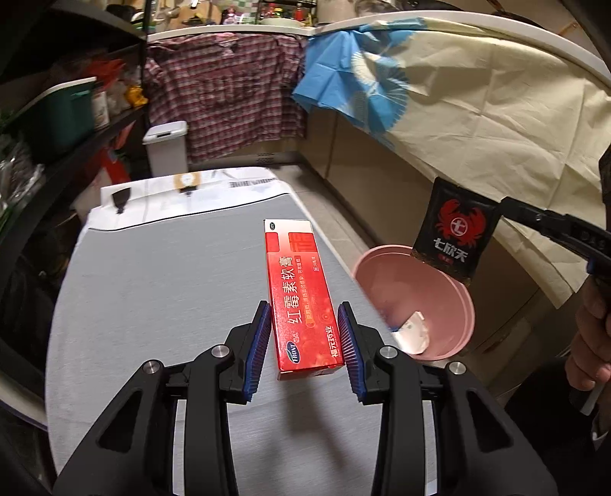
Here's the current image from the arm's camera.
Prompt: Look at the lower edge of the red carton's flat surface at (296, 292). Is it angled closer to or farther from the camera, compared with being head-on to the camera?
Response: closer

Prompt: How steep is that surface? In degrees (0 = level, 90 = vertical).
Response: 5 degrees

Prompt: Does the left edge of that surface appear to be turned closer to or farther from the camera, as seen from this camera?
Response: closer

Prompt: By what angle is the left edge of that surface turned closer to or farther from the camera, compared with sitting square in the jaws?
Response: 9 degrees closer

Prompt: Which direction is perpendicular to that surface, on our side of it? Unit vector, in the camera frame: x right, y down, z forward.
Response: (0.17, -0.68, -0.71)

